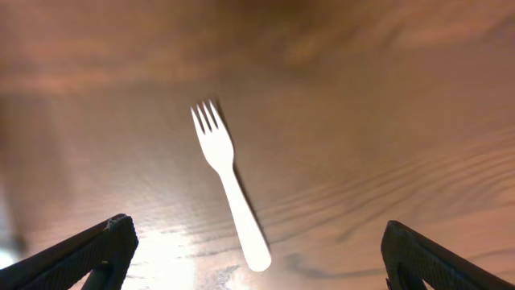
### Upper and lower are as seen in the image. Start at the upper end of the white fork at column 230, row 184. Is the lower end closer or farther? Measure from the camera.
farther

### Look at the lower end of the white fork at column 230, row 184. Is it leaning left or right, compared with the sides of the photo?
right

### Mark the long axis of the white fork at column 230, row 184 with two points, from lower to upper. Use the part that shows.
column 263, row 270 and column 200, row 103

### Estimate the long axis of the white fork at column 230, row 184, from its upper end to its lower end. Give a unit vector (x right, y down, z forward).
x=0.32, y=0.93, z=0.17

